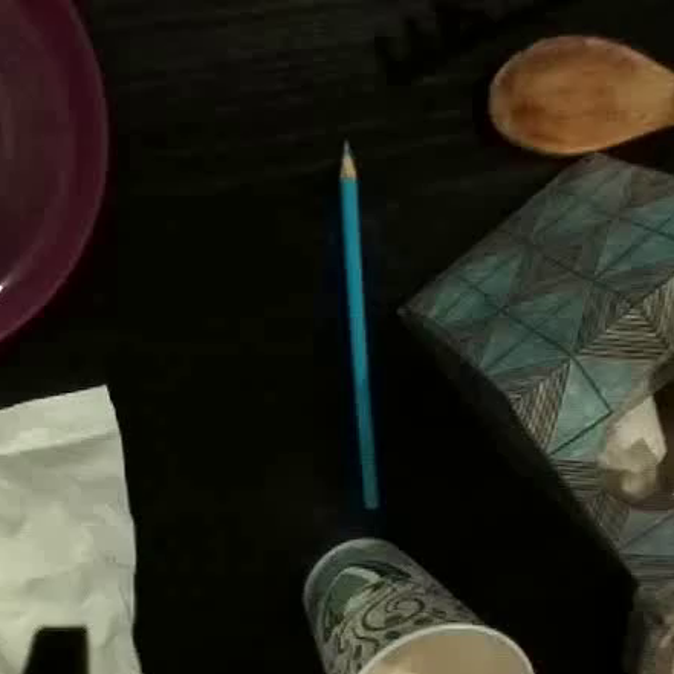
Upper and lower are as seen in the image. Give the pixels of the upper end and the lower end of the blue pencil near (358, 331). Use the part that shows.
(345, 143) and (370, 510)
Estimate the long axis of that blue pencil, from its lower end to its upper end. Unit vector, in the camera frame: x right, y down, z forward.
[-0.09, -0.96, -0.28]
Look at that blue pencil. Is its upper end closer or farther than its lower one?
Closer
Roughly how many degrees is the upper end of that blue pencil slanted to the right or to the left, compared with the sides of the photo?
Left by 4 deg
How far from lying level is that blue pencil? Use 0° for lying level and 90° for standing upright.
2 deg
